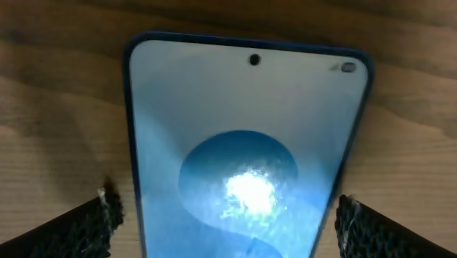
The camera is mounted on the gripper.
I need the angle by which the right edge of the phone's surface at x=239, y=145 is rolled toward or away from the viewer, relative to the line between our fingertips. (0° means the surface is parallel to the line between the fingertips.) Away from the viewer by 2 degrees
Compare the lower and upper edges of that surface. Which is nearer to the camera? The upper edge
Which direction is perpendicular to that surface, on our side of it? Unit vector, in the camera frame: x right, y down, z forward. x=0.03, y=0.40, z=-0.91
